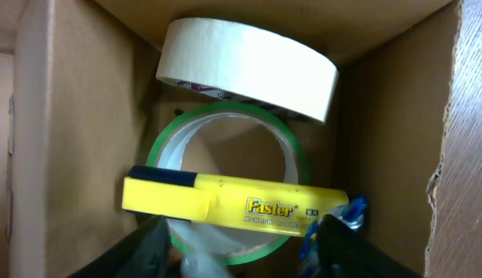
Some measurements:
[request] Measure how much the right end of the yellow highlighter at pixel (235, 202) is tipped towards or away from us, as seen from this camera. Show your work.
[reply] Ends: right (347, 216); left (122, 187)
Axis, left to right (right, down, forward): (0.99, 0.13, -0.02)
Result: 1 degree towards us
